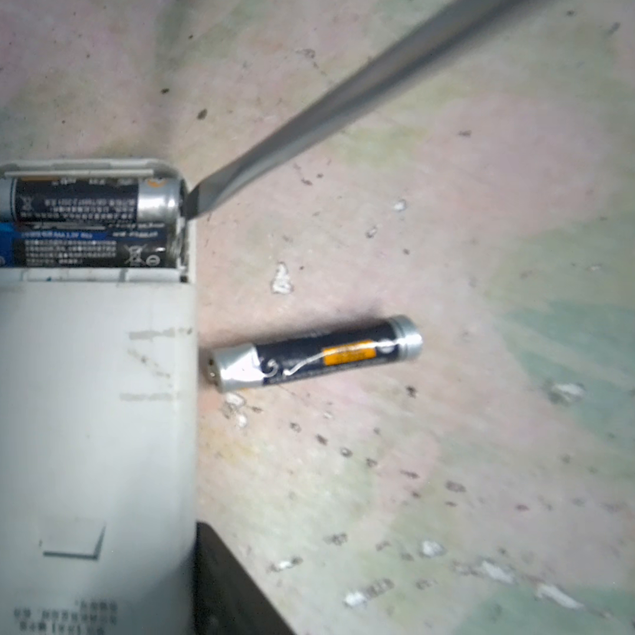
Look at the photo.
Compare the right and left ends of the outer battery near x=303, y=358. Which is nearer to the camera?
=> the left end
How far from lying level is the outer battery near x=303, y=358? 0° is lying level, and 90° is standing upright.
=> 0 degrees
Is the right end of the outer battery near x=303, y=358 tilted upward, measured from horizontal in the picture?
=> yes
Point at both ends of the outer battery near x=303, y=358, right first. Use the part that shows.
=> x=421, y=337 and x=208, y=374
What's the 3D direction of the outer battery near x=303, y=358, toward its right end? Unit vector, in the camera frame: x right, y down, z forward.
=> (0.90, -0.19, 0.39)
